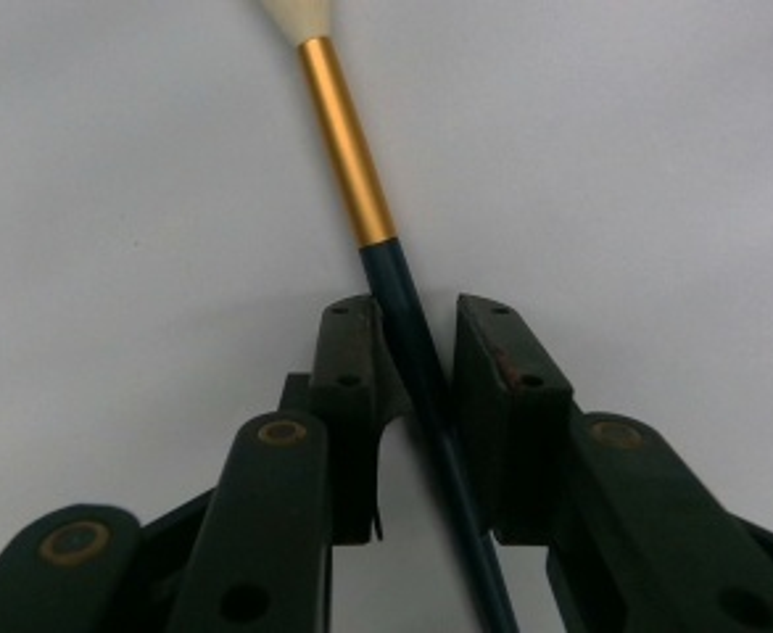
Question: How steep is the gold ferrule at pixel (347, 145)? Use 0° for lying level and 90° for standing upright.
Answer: 2 degrees

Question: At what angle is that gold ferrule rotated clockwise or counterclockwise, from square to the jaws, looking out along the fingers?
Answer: CCW by 19 degrees

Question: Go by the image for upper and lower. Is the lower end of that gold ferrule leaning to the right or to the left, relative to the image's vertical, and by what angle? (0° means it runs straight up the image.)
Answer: right by 18 degrees

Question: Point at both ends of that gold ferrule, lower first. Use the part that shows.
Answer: (379, 242) and (313, 38)

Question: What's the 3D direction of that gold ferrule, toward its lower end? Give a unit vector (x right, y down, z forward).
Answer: x=0.31, y=0.95, z=0.11

